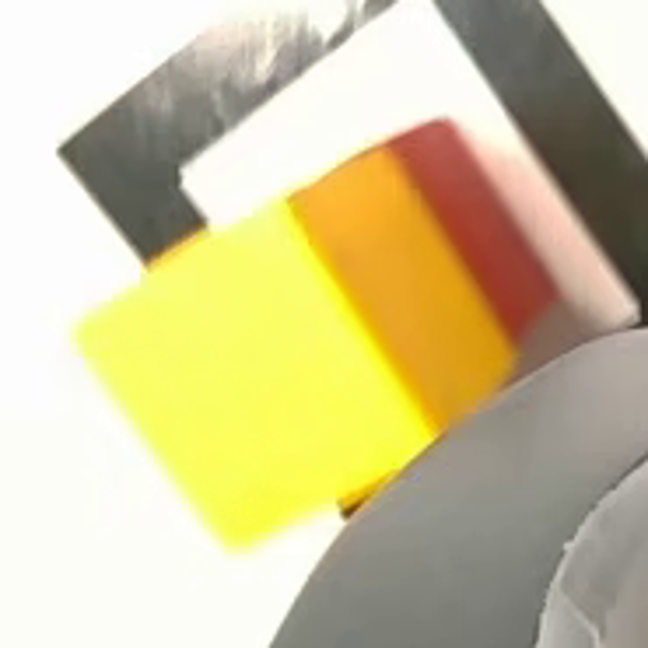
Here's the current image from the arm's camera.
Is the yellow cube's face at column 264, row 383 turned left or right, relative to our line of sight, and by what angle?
26° left

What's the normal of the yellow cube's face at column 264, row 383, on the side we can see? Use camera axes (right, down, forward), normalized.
[-0.39, 0.27, -0.88]

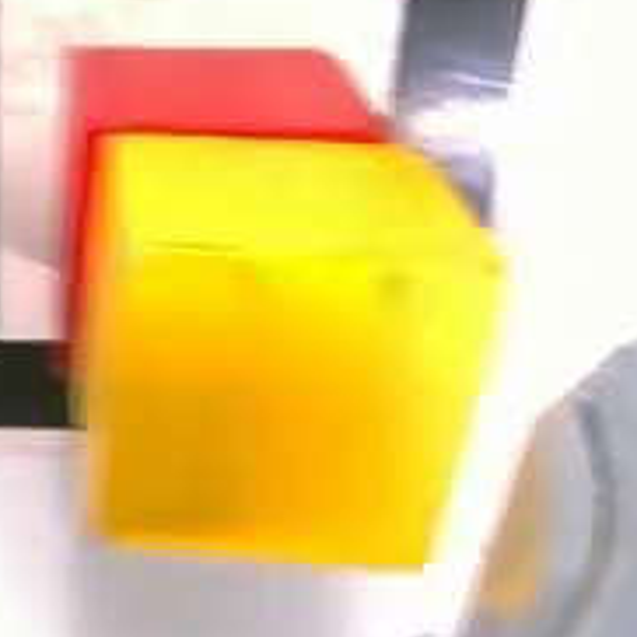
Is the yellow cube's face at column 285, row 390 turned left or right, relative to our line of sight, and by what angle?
10° right

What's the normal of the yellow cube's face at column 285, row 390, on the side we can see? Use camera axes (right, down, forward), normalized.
[0.18, 0.41, -0.89]

